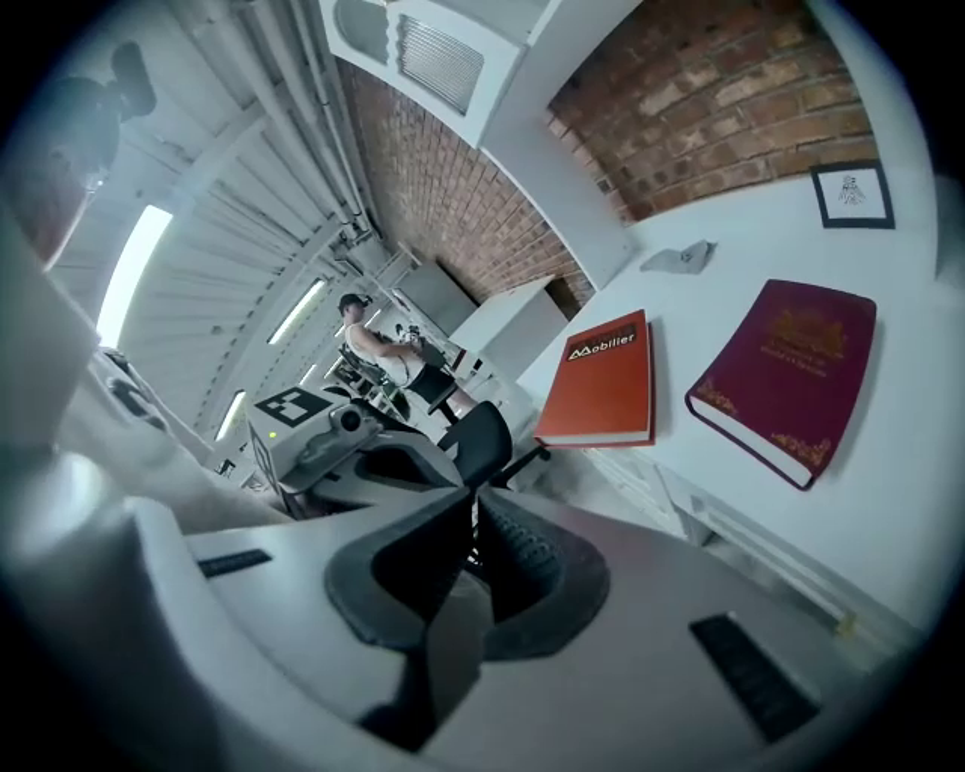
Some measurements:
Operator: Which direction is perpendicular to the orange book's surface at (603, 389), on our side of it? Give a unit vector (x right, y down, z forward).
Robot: (-0.68, -0.62, -0.38)
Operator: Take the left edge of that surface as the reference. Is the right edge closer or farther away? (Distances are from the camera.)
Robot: Closer
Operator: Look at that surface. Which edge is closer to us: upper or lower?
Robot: Lower
